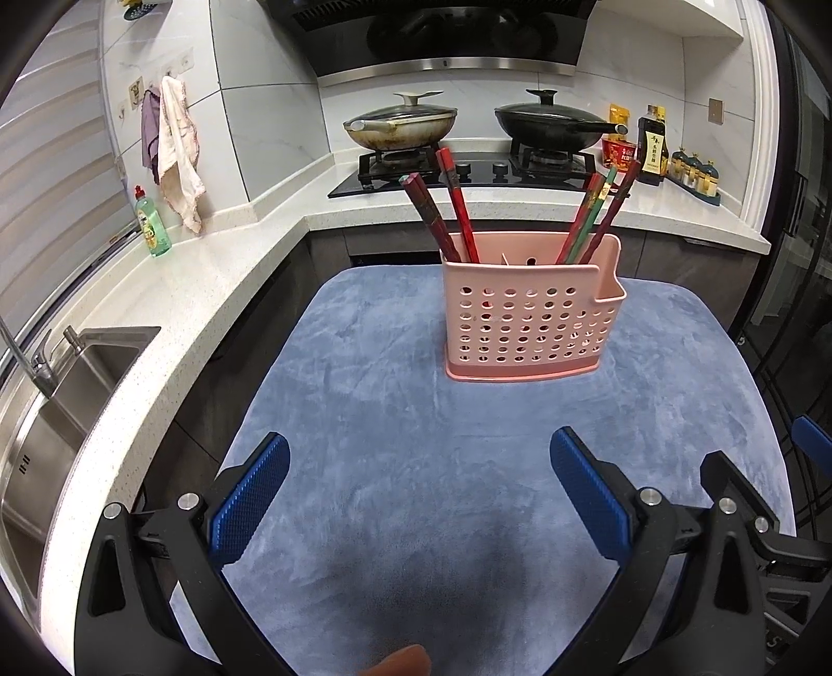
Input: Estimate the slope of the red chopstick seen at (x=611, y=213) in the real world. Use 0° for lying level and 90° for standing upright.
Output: 71°.
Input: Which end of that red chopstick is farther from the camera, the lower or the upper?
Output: The lower end.
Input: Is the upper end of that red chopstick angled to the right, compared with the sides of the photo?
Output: Yep.
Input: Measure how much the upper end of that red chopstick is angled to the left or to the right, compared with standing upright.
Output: To the right by 17°.
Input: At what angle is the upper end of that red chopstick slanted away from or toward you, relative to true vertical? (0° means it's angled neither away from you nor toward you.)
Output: Away from me by 9°.
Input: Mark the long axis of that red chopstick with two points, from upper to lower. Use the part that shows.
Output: (x=638, y=160) and (x=581, y=265)
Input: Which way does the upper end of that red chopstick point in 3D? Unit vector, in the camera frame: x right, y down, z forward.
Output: [0.24, -0.68, -0.69]
